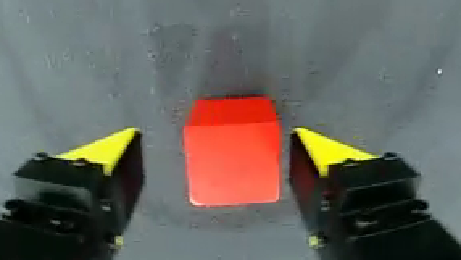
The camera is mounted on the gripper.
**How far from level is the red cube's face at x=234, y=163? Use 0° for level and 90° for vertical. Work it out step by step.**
Normal (right, down, forward): [-0.02, 0.36, -0.93]
Up: [-0.01, 0.37, -0.93]
Result: 1°

